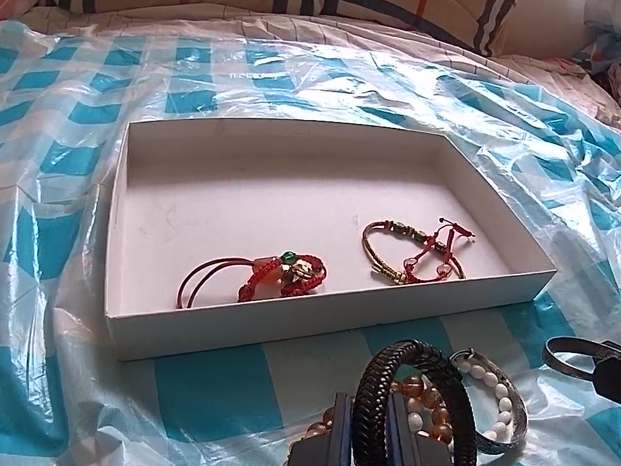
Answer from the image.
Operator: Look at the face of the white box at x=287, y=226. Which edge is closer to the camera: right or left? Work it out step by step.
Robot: Normal (right, down, forward): x=0.20, y=-0.74, z=-0.64
Result: the left edge
